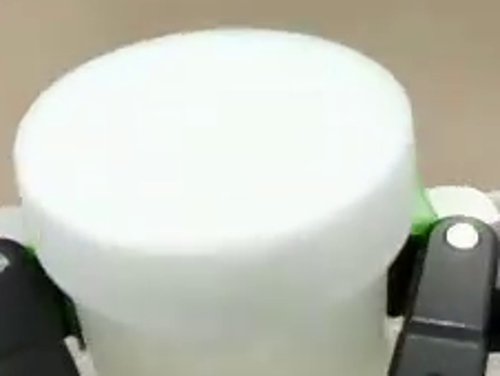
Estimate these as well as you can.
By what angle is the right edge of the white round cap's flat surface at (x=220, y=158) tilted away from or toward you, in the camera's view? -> toward by 7 degrees
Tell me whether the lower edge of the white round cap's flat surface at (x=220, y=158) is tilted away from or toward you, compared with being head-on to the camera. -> toward
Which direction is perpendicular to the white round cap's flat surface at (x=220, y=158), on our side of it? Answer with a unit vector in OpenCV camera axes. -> [-0.06, -0.74, -0.67]
